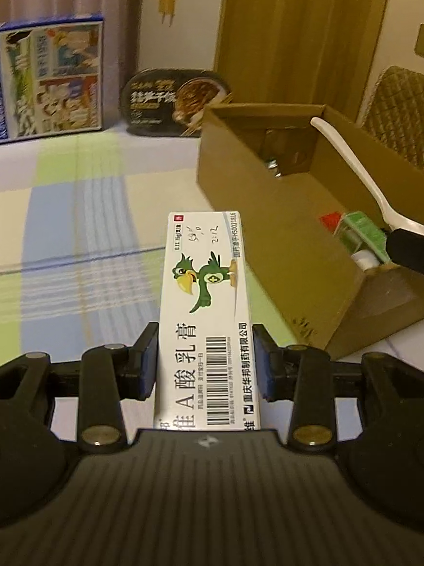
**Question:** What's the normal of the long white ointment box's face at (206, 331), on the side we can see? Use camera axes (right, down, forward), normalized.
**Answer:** [-0.01, -0.60, -0.80]

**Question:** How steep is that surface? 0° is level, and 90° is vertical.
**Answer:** 10°

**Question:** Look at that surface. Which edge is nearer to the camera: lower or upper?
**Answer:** lower

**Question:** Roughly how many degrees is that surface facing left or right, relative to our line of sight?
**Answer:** 1° left

